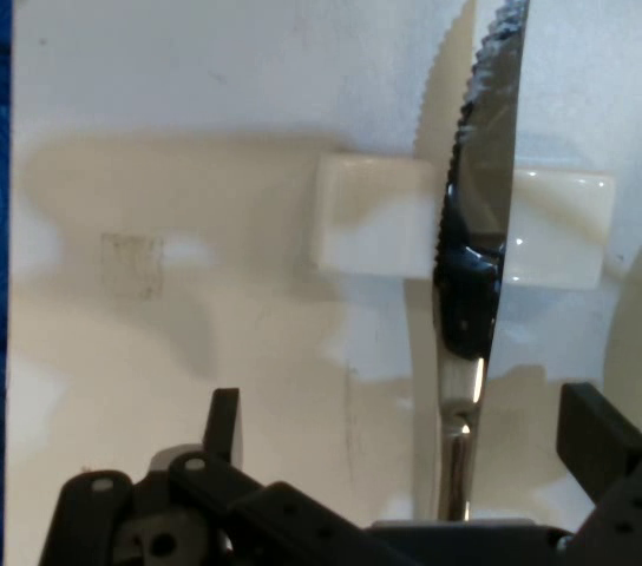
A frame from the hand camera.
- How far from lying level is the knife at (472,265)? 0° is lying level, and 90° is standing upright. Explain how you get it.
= Ends: upper (501,0); lower (447,520)
Axis, lower to upper (right, down, forward): [0.02, -0.93, -0.38]
Up: [-0.01, 0.21, -0.98]
Result: 10°.
